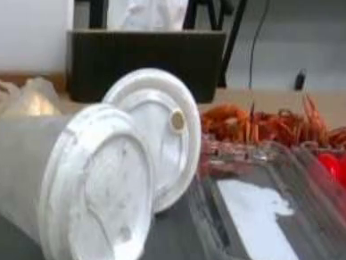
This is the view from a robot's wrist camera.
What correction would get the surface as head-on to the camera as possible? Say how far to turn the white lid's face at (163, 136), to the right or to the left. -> Turn it 15 degrees left.
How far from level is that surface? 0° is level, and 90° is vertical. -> 71 degrees.
